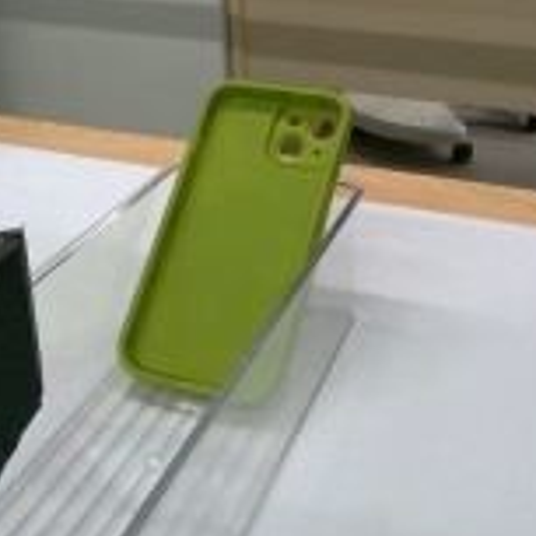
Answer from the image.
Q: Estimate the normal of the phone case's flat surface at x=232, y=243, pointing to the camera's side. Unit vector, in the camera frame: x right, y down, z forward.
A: (-0.23, -0.33, -0.92)
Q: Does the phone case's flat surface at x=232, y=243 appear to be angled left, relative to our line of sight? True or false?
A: True.
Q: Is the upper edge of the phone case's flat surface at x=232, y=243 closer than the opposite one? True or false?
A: False.
